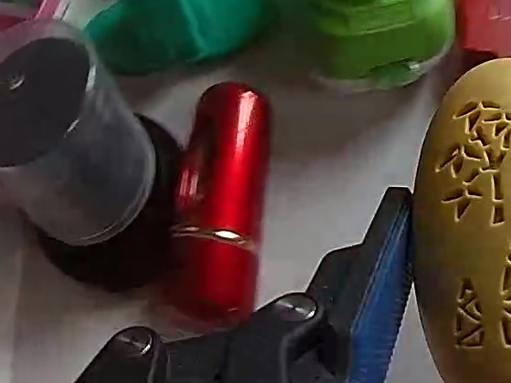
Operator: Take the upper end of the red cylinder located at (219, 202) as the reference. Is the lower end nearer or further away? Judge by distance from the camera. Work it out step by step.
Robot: Ends: lower (212, 322); upper (236, 82)
Axis, upper to lower (right, down, forward): [-0.09, 0.90, -0.42]
Result: nearer
